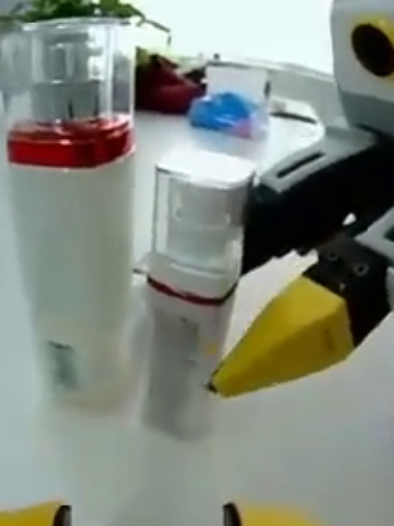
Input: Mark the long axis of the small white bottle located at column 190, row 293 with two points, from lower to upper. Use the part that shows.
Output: column 172, row 435 and column 204, row 150
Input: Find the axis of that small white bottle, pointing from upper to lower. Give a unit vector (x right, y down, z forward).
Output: (-0.10, 0.89, 0.44)
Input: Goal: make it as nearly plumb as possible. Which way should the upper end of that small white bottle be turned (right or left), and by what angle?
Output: Turn it right by 1 degree.
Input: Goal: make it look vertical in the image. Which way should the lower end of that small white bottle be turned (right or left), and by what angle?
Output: Turn it right by 6 degrees.
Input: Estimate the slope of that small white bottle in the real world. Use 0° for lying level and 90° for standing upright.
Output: 86 degrees.
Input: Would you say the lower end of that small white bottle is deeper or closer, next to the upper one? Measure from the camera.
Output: Deeper.
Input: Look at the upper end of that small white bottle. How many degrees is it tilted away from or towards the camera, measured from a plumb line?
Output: Away from the camera by 4 degrees.
